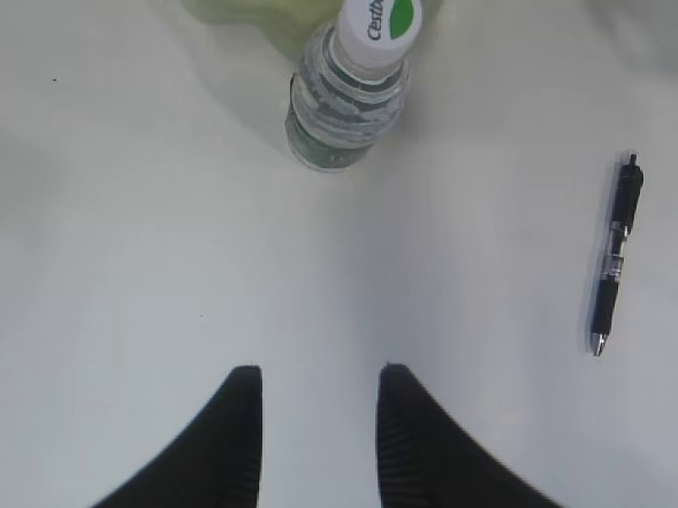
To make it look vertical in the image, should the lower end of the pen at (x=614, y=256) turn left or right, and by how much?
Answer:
Turn it 11 degrees right.
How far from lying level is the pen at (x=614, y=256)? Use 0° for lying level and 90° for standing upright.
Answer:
1 degree.
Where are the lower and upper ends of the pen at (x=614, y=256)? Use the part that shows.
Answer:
(x=594, y=355) and (x=635, y=154)
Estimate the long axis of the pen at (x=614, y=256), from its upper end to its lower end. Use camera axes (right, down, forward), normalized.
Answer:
(-0.22, 0.97, -0.06)
